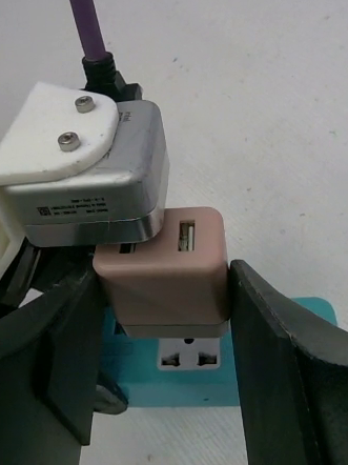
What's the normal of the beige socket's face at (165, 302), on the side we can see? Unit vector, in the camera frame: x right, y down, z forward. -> x=-0.06, y=0.72, z=-0.69
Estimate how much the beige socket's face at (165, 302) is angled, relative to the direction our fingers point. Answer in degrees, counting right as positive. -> -4
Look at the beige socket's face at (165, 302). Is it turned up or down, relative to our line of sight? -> Down
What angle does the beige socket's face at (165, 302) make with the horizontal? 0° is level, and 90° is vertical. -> 65°
